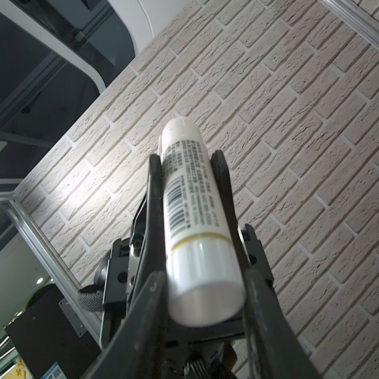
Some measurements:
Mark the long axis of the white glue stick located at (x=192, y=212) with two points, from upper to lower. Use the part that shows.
(x=178, y=117) and (x=209, y=325)
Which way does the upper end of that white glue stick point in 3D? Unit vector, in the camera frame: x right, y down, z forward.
x=-0.12, y=-0.69, z=0.71
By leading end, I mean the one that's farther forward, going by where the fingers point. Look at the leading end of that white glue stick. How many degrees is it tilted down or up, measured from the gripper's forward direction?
Up by 7 degrees
